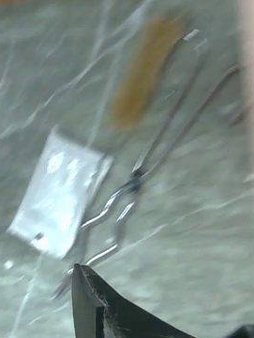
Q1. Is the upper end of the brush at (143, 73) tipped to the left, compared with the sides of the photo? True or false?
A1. false

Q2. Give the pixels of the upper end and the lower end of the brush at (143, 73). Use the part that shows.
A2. (170, 11) and (118, 129)

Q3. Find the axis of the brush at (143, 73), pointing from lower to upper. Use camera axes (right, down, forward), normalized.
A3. [0.40, -0.92, -0.01]

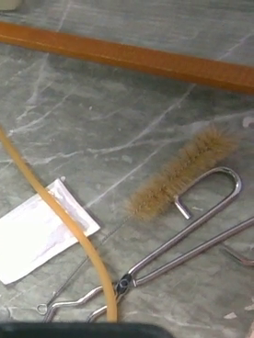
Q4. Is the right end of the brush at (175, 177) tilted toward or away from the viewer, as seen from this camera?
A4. away from the viewer

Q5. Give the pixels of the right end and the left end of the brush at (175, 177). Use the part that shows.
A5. (225, 132) and (133, 216)

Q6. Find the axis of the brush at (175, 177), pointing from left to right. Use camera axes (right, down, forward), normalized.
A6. [0.64, -0.71, 0.30]

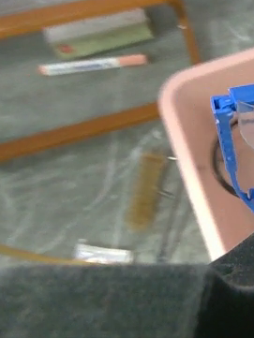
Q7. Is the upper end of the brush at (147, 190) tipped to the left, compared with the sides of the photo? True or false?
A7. false

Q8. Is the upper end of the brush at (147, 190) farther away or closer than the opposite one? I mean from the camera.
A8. farther away

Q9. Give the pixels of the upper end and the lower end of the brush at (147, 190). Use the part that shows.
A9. (155, 152) and (138, 230)

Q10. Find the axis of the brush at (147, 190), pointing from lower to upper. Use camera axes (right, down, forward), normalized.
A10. [0.19, -0.94, 0.28]

